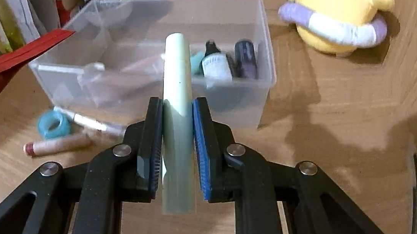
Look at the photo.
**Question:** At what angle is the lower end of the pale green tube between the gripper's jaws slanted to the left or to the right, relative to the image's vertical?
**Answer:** 1° to the right.

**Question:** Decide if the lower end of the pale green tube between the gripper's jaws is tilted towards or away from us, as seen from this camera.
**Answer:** Towards us.

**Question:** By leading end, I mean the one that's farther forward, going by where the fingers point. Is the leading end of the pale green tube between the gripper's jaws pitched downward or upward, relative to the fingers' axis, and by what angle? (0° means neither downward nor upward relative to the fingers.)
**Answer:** 36° upward.

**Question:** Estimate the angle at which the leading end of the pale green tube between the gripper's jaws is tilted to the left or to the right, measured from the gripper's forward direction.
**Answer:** 1° to the left.

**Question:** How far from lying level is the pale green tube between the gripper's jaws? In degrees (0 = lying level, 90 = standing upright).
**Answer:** 15°.

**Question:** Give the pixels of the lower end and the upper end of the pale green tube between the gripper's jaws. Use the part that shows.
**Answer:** 180,214 and 176,33

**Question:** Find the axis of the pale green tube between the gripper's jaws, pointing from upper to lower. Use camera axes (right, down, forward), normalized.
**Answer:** (0.08, 0.93, -0.37)

